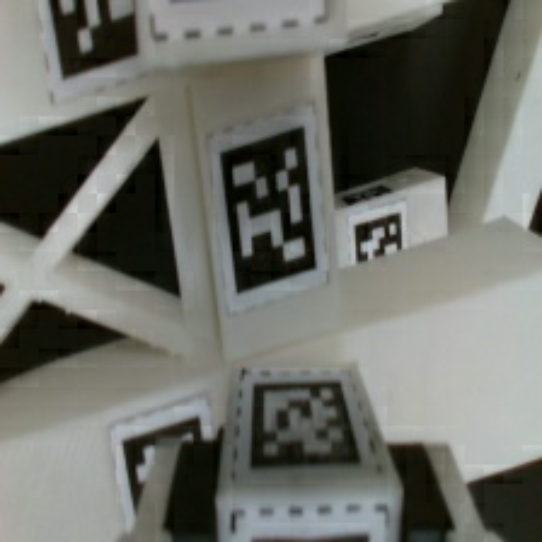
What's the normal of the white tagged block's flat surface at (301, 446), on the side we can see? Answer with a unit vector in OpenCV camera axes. x=-0.02, y=-0.96, z=-0.29
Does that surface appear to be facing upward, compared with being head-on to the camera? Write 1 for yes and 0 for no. 1
